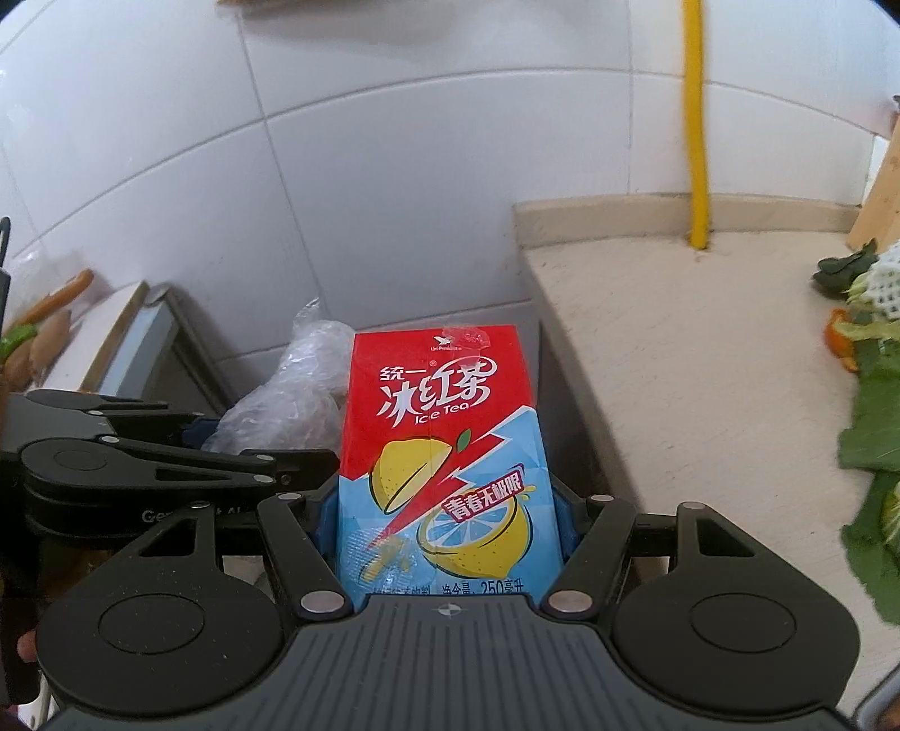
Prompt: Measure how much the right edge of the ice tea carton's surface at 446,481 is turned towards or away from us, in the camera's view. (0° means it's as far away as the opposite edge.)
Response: towards by 3 degrees

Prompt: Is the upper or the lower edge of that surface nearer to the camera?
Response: lower

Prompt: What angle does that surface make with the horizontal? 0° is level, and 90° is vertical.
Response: 8 degrees

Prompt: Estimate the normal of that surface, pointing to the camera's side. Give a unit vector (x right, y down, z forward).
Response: (-0.04, -0.64, -0.76)

